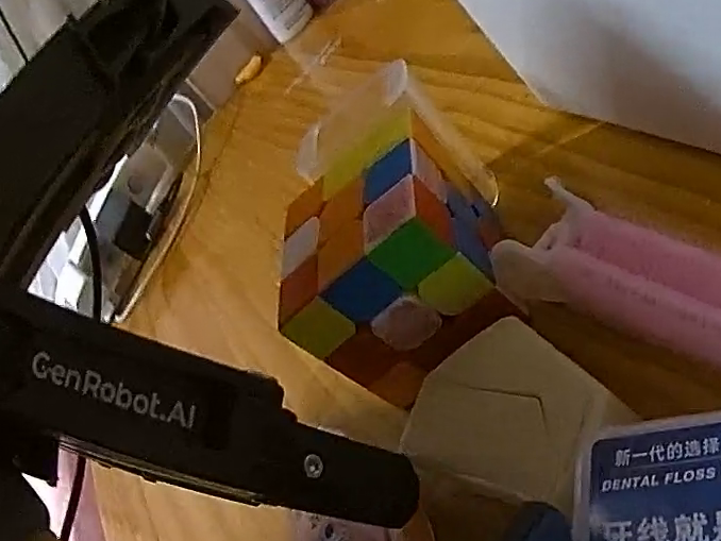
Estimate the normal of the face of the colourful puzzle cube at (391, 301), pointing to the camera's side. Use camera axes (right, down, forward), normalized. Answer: (0.03, 0.65, -0.76)
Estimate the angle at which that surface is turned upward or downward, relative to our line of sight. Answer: Down by 43°
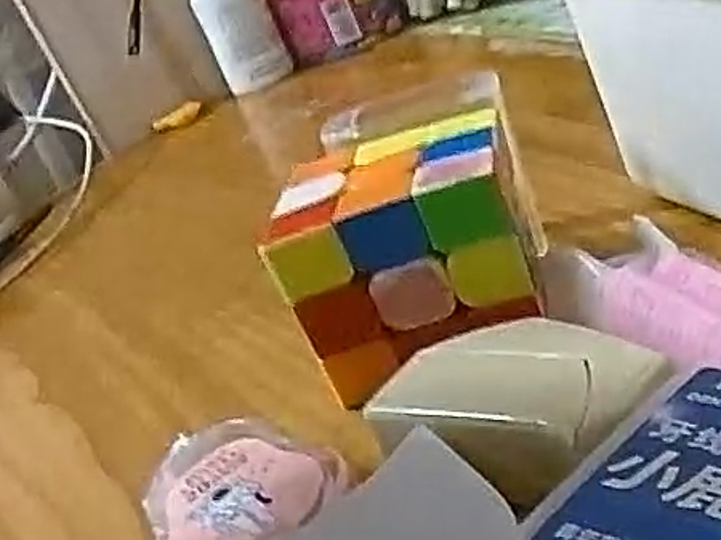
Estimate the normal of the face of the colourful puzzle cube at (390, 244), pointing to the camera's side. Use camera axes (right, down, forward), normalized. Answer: (-0.07, 0.44, -0.90)
